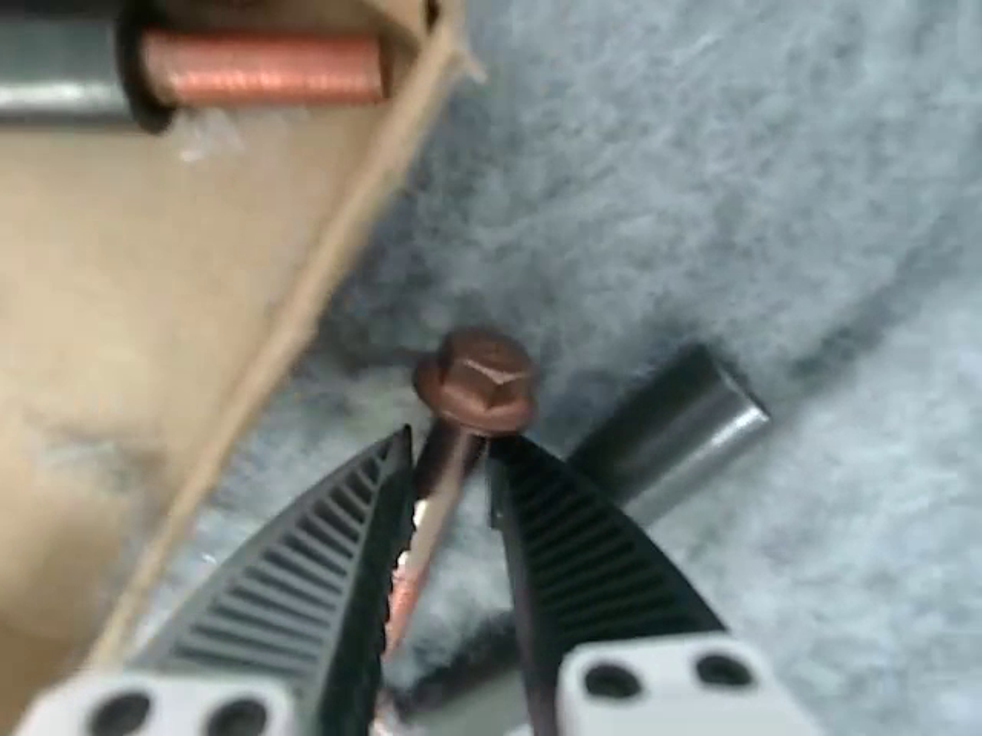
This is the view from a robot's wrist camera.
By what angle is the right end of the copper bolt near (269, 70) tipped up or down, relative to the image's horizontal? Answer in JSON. {"direction": "up", "degrees": 1}
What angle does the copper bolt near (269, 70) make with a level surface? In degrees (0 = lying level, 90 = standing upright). 3 deg
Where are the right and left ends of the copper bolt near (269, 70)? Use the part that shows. (385, 67) and (144, 73)
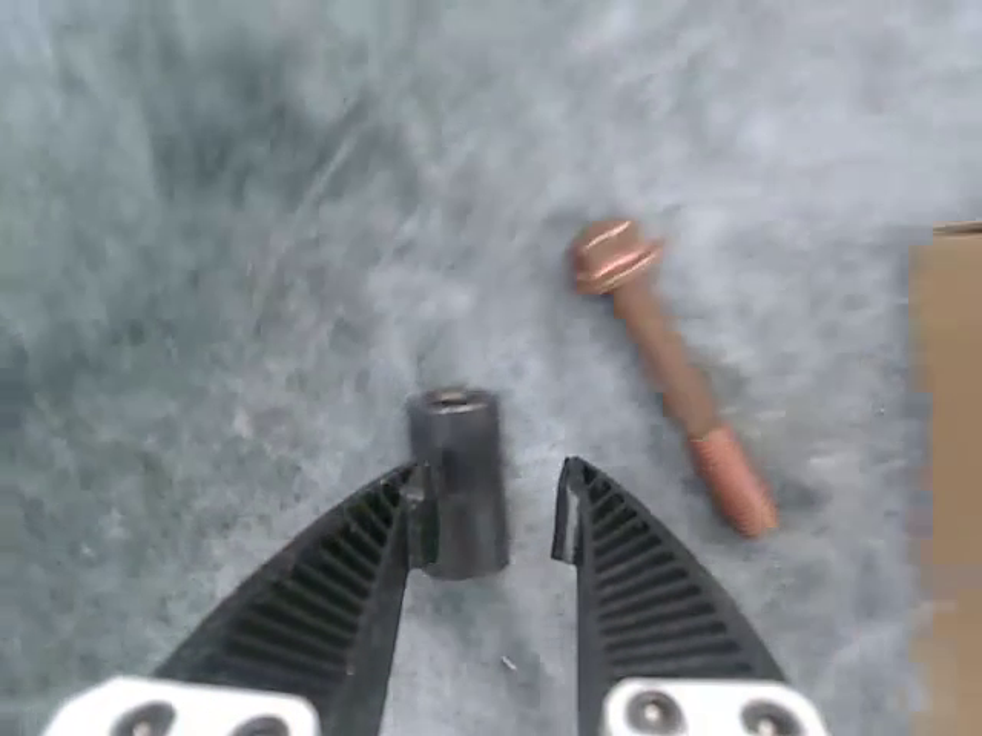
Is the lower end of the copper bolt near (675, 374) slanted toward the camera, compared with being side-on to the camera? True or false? false
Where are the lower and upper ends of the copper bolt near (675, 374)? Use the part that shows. (759, 536) and (596, 221)
